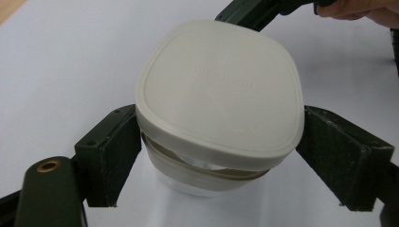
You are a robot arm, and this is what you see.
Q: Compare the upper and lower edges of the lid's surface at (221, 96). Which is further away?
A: The upper edge.
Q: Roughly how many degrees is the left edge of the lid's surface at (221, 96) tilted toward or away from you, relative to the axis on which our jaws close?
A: 6 degrees toward me.
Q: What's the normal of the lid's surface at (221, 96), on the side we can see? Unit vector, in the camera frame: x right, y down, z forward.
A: (0.12, -0.47, -0.88)
